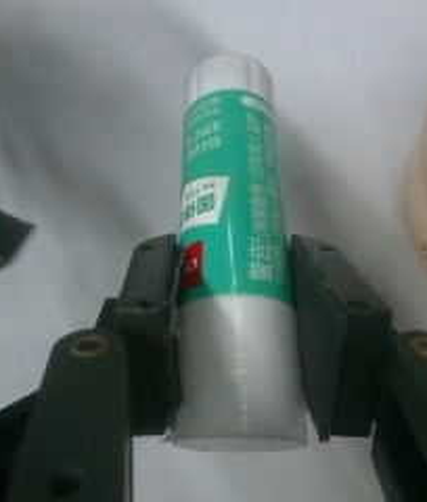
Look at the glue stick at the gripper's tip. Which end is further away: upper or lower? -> upper
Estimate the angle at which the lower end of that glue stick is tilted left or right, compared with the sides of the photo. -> right by 3 deg
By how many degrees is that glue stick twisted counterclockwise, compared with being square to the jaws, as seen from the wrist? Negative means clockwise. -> 0
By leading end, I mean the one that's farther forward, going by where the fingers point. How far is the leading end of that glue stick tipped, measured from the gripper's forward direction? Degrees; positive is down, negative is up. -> -47
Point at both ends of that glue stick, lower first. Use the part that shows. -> (245, 450) and (224, 55)
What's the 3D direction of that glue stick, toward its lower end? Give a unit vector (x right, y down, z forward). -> [0.03, 0.90, -0.43]
